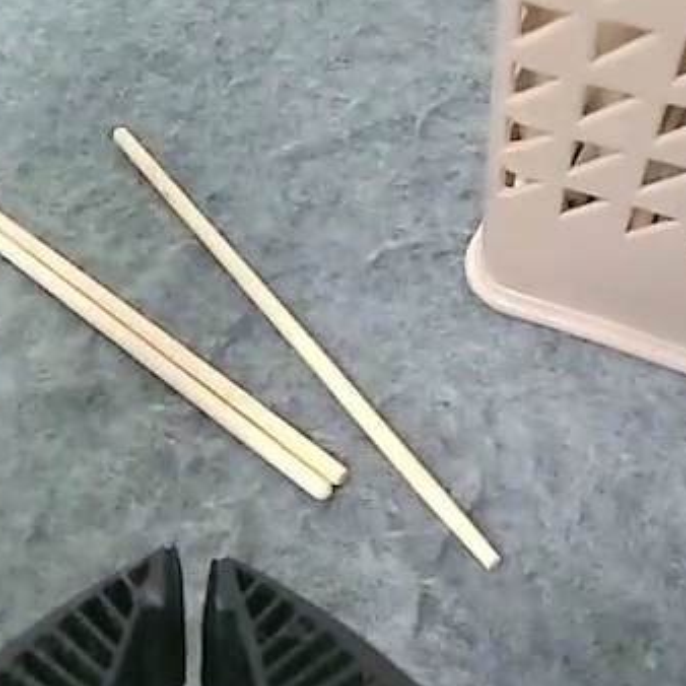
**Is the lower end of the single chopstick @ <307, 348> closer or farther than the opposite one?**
Closer.

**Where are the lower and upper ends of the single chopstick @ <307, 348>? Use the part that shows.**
<495, 565> and <116, 128>

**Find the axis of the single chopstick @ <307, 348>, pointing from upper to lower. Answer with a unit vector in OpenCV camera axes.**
x=0.59, y=0.66, z=-0.47

